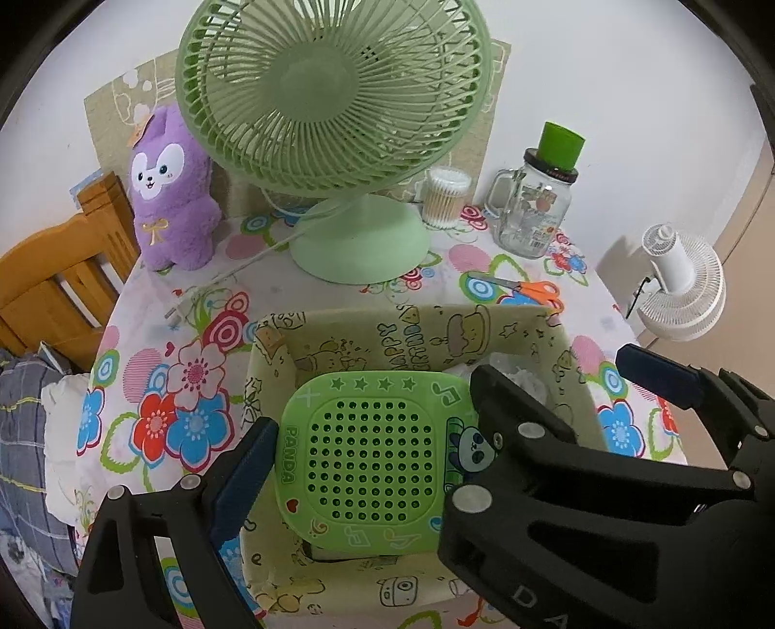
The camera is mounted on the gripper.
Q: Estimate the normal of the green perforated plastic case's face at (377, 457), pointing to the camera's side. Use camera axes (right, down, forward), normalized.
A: x=-0.02, y=-0.55, z=-0.83
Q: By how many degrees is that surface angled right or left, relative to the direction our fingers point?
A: Left by 2°.
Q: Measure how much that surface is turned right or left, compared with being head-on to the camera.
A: Left by 3°.
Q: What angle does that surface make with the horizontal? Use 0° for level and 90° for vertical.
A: 7°.
